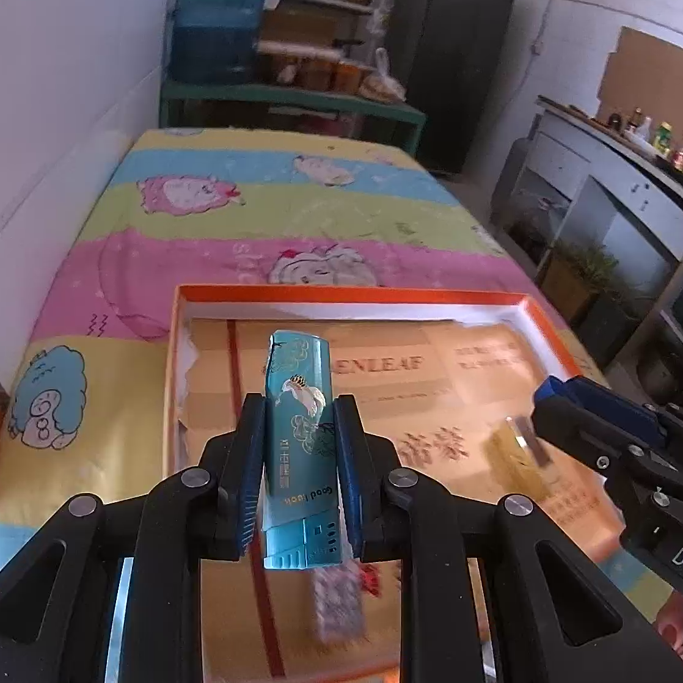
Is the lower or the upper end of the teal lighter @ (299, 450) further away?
the upper end
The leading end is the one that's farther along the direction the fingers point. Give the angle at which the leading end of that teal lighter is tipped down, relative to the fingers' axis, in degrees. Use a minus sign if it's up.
-37
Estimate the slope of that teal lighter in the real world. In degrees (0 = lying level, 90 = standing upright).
10°
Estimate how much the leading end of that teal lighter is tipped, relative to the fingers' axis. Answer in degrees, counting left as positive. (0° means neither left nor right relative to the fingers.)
0
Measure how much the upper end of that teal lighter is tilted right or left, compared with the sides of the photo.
0°
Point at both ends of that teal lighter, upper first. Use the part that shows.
(300, 330) and (299, 569)
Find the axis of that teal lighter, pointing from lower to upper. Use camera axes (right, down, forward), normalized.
[-0.06, -0.84, 0.54]
